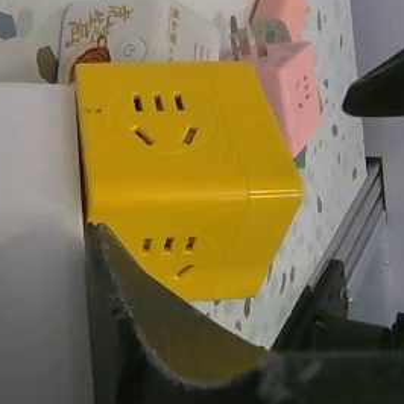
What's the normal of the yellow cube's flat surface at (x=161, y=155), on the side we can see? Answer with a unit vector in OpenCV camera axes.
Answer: x=0.19, y=-0.61, z=-0.77
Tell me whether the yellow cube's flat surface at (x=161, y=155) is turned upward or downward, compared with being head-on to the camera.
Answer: Up.
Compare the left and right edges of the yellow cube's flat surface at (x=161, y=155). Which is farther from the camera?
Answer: Right.
